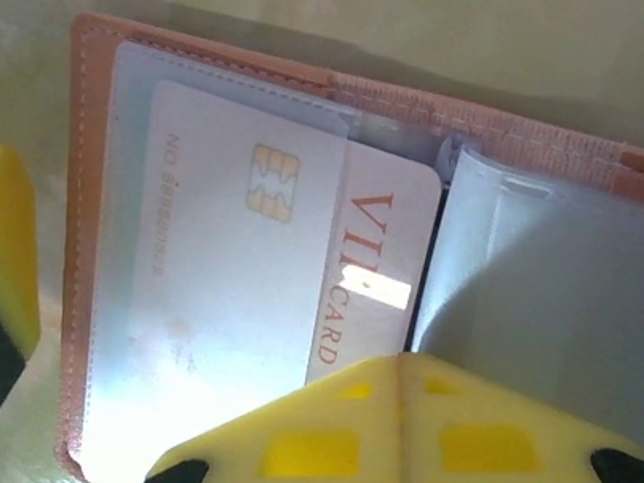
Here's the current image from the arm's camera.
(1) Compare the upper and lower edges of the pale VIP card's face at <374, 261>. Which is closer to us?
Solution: The upper edge.
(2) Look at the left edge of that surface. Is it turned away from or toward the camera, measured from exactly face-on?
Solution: Away from the camera.
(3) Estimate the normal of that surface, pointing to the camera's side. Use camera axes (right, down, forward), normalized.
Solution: (-0.51, 0.30, -0.81)
